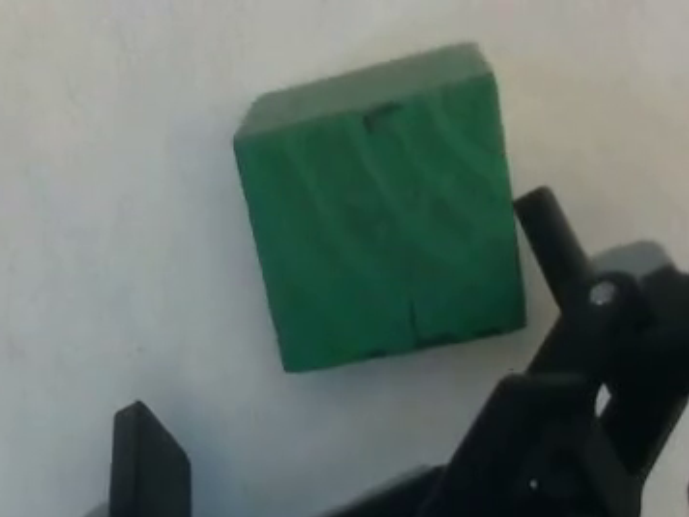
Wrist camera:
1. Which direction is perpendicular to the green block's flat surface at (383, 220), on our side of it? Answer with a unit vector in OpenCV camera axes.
x=-0.06, y=0.31, z=-0.95
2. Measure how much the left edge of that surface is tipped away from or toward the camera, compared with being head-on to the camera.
2 deg away from the camera.
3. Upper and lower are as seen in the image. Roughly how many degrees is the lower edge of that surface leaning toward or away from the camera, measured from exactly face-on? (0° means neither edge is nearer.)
17 deg away from the camera.
